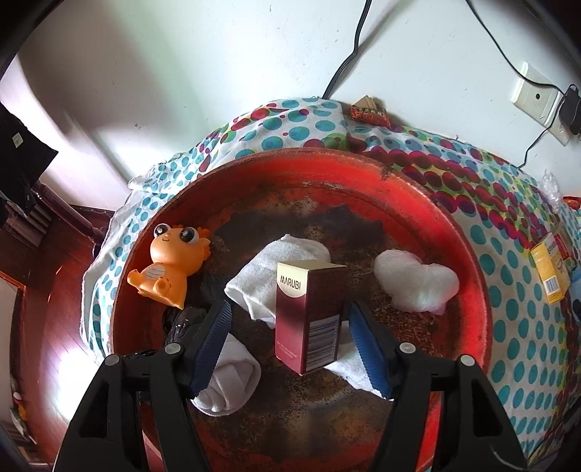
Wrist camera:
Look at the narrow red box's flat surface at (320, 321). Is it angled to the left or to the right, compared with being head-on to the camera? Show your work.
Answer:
Normal (right, down, forward): [0.48, 0.07, -0.87]
Result: To the right
